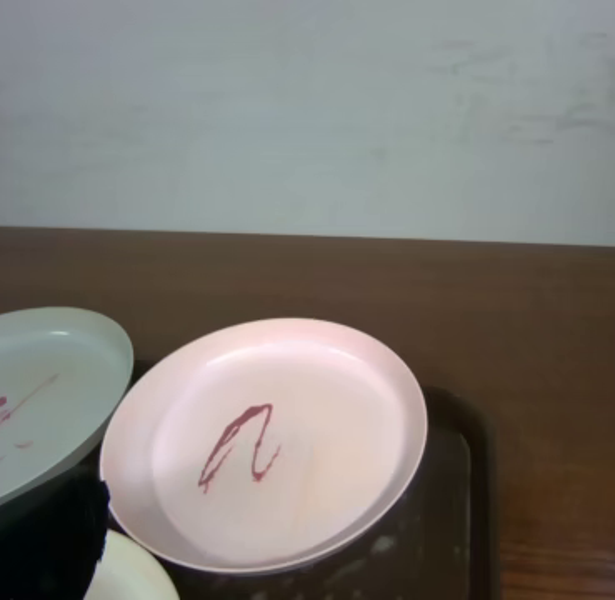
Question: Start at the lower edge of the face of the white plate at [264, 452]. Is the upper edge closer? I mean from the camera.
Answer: no

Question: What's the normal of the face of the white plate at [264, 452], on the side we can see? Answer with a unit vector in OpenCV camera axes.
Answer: x=-0.06, y=-0.79, z=-0.60

